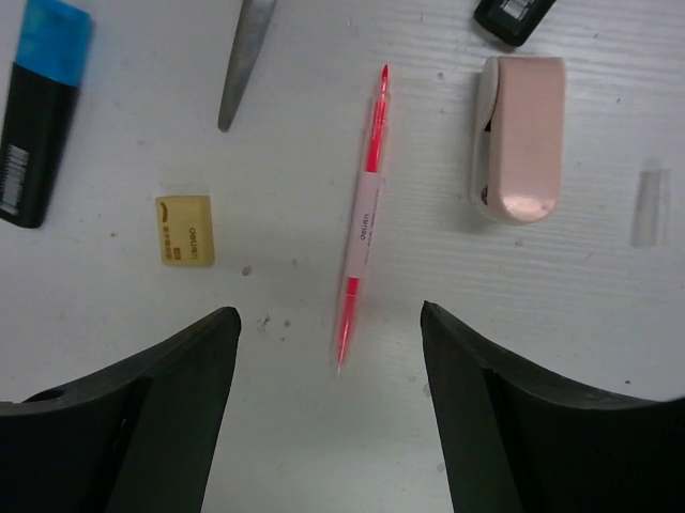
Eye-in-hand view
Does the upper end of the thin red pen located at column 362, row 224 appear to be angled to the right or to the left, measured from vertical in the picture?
right
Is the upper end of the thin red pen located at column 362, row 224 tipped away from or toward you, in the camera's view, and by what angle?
toward by 11°
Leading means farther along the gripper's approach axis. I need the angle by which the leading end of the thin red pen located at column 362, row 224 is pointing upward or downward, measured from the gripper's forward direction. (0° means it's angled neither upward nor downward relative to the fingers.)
up by 55°
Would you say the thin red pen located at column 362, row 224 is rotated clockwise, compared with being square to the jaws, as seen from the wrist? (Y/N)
Y
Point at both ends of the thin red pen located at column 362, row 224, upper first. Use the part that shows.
column 388, row 65 and column 338, row 373
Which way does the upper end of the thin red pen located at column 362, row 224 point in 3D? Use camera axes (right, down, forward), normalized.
x=0.15, y=-0.96, z=-0.25
